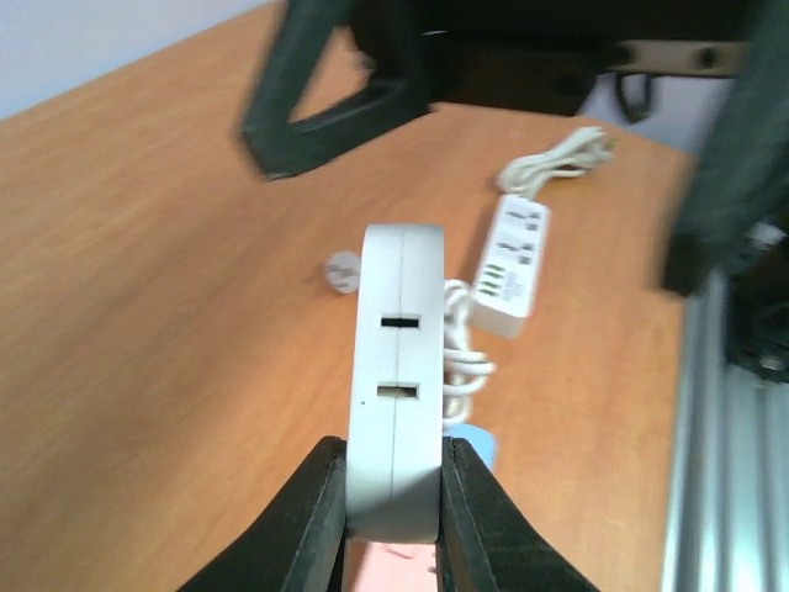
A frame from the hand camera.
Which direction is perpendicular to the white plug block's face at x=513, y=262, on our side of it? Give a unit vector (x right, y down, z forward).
[0.15, -0.63, -0.76]
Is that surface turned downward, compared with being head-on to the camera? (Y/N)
N
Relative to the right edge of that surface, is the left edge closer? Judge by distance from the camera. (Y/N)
Y
